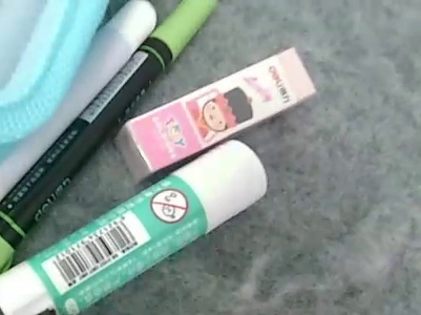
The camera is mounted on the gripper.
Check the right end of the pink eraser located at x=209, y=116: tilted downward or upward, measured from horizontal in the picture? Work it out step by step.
Ends: right x=307, y=67; left x=124, y=159
Result: upward
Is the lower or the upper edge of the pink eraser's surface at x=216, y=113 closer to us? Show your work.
Normal (right, down, forward): (0.43, -0.23, -0.87)
Result: the lower edge
